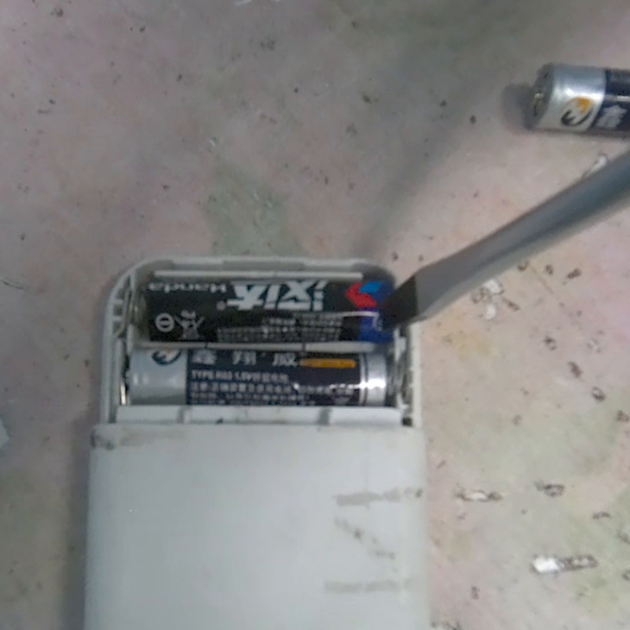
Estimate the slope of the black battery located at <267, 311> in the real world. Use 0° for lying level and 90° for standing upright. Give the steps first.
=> Ends: right <392, 314>; left <142, 309>
Axis, left to right (right, down, forward): (0.99, 0.03, 0.10)
Up: (0.09, -0.33, -0.94)
Result: 1 degree
